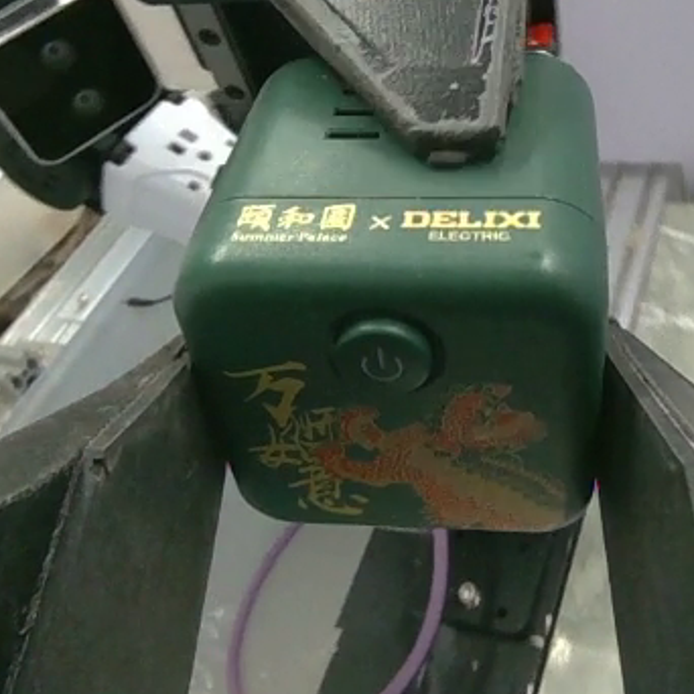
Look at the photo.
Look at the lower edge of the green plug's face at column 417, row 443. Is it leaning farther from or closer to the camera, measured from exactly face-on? Farther.
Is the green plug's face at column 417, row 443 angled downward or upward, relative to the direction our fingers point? Up.
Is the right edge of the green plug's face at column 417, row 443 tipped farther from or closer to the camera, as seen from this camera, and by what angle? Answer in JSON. {"direction": "closer", "degrees": 10}
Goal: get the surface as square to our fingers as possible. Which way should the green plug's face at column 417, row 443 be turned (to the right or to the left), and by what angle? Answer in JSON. {"turn": "right", "degrees": 4}
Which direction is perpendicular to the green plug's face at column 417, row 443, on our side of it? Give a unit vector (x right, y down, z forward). (-0.16, 0.71, -0.69)
